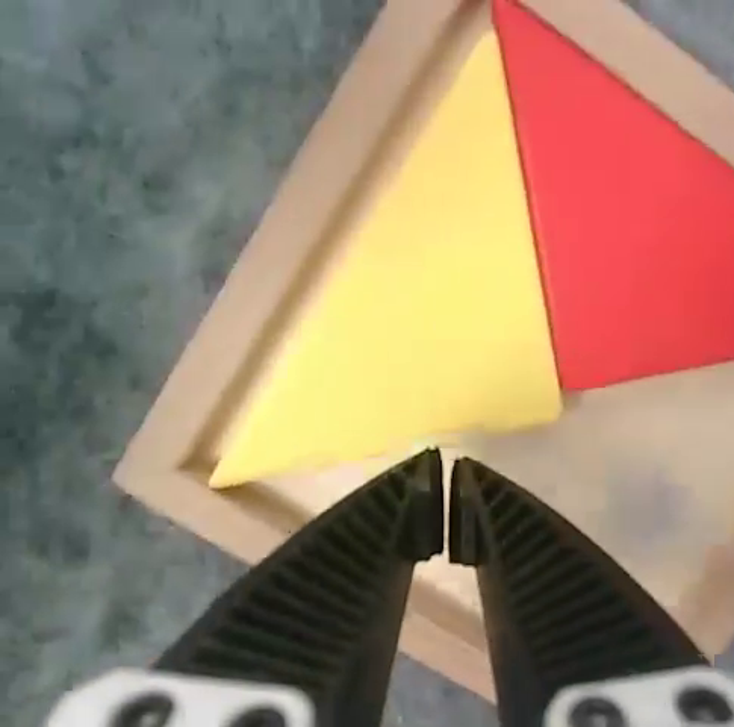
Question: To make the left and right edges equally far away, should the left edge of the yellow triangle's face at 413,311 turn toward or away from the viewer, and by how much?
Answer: turn it toward the viewer by 6°

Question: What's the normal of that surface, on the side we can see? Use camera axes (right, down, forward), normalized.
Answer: x=-0.16, y=0.21, z=-0.96

